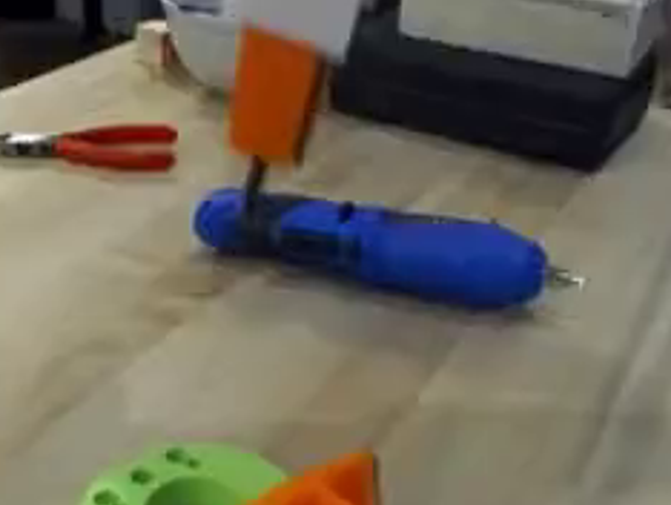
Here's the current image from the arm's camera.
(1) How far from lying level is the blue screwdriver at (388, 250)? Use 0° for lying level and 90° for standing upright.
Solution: 2 degrees.
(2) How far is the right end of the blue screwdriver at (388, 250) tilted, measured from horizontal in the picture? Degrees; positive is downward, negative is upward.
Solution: 11
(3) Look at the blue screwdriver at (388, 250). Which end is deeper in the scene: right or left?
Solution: The left end.
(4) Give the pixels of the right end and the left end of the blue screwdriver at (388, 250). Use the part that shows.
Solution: (579, 286) and (196, 213)
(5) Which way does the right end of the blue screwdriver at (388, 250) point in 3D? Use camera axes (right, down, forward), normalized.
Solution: (0.94, 0.18, -0.30)
